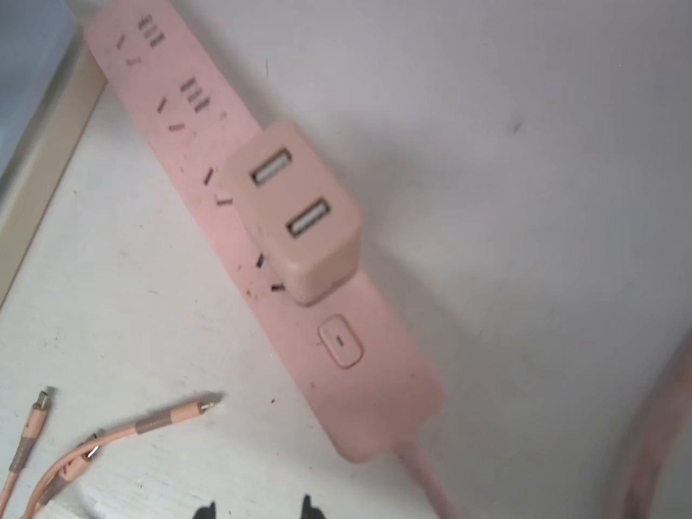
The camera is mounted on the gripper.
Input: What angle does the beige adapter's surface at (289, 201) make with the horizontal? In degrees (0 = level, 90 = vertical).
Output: 1°.
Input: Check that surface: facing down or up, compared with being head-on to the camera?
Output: Up.
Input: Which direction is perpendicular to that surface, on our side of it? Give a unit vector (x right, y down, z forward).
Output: (0.07, -0.31, -0.95)
